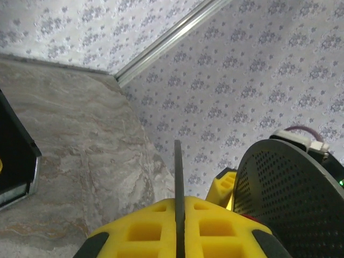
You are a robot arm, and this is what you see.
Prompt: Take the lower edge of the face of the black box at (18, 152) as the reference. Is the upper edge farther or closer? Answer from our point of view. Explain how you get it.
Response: Normal (right, down, forward): [-0.24, 0.19, -0.95]
Result: closer

